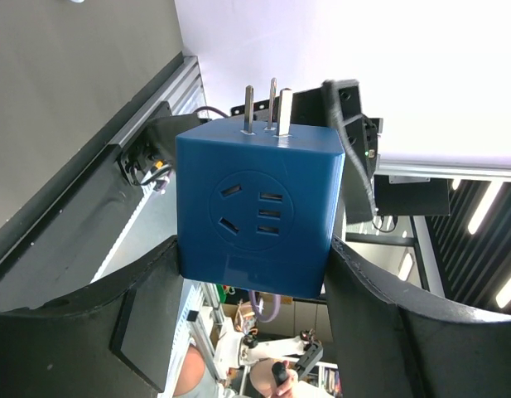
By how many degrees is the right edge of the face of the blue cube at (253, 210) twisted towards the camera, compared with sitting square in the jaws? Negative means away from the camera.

8

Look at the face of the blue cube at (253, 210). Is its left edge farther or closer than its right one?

farther

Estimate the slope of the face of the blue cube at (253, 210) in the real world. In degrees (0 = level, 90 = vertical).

86 deg

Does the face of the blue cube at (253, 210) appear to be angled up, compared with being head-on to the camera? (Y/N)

N

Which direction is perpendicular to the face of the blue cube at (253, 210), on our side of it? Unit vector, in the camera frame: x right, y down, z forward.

(-0.14, 0.34, -0.93)

